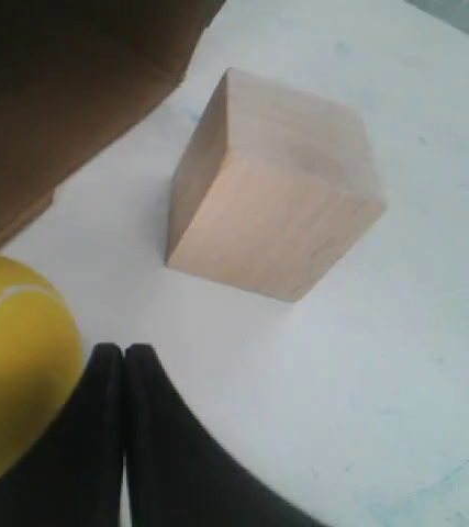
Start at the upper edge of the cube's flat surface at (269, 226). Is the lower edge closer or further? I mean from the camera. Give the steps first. Normal (right, down, forward): x=0.04, y=0.74, z=-0.67
Result: further
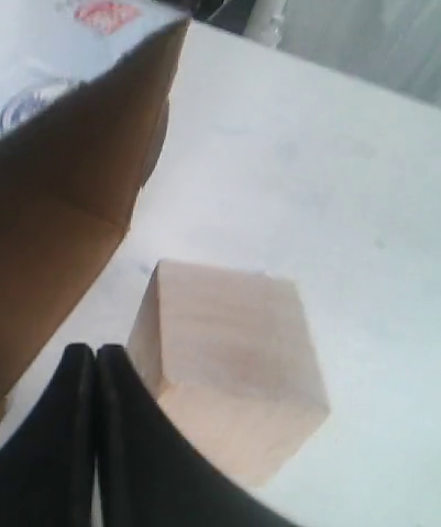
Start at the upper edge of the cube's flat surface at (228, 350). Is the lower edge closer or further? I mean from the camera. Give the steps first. Normal (right, down, forward): x=0.33, y=-0.68, z=-0.65
Result: closer
